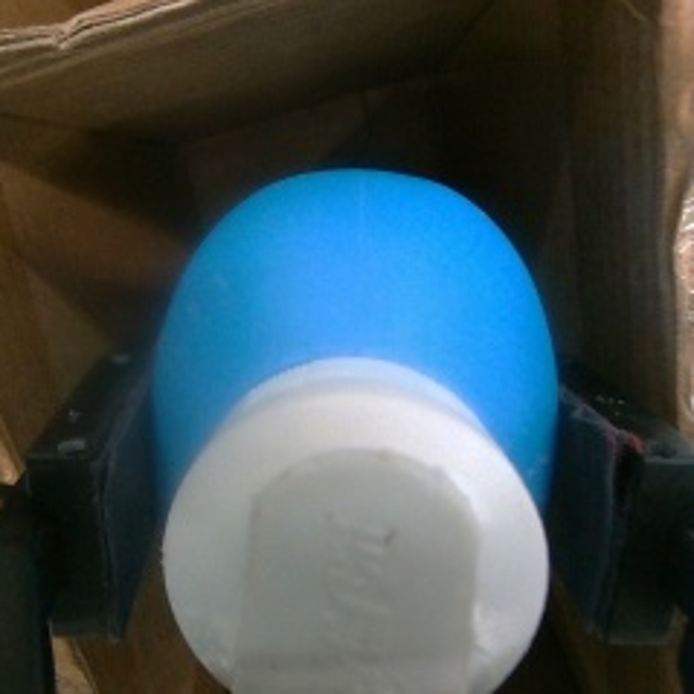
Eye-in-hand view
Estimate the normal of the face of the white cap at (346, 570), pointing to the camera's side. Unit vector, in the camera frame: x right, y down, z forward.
x=0.02, y=0.16, z=-0.99

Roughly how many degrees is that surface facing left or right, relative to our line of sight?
Right by 1°

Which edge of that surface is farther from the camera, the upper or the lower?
Lower

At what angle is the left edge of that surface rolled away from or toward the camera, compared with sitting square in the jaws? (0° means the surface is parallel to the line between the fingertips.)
Away by 5°

